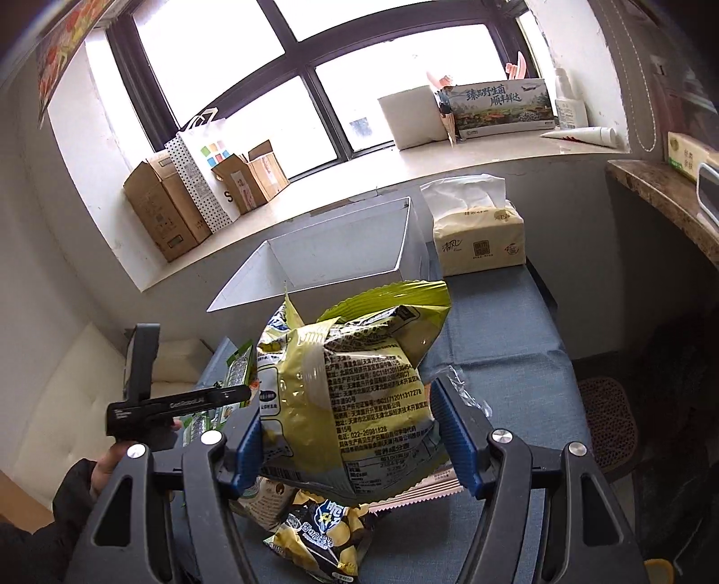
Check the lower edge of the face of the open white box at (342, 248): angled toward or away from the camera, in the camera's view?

Away

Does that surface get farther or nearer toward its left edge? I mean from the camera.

Farther

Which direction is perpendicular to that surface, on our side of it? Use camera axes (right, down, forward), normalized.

[-0.23, 0.57, -0.79]

